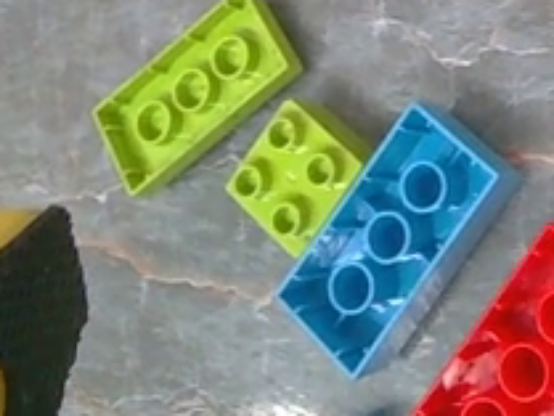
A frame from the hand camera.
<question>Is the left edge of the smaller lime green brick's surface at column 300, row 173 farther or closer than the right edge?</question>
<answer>farther</answer>
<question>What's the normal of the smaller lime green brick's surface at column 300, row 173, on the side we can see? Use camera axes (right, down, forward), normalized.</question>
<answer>[-0.53, -0.02, -0.85]</answer>
